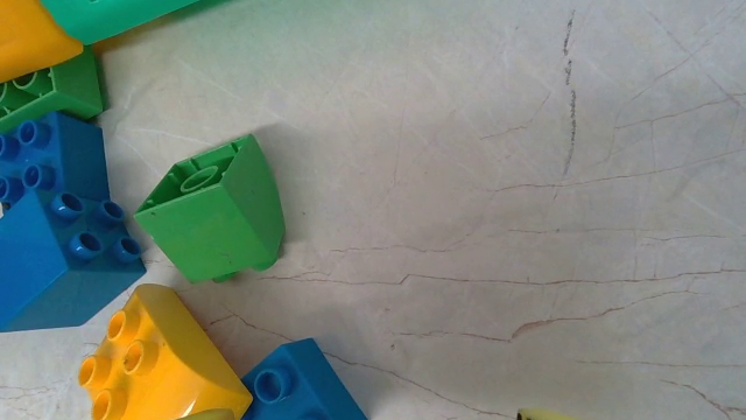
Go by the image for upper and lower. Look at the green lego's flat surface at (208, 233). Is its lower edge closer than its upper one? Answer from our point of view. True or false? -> False.
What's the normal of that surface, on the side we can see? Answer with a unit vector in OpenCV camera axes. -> x=-0.05, y=0.55, z=-0.84
